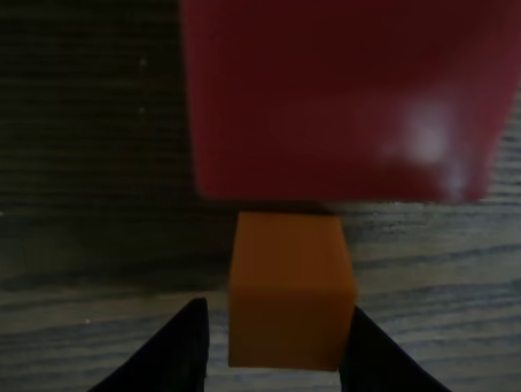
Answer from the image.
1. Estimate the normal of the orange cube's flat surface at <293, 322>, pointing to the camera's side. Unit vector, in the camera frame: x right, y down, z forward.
x=-0.03, y=0.40, z=-0.92
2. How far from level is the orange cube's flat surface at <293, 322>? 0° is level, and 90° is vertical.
6 deg
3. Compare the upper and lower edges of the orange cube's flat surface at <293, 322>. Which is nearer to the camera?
the upper edge
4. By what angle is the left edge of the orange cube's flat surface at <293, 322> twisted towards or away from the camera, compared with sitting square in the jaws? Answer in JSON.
{"direction": "towards", "degrees": 3}
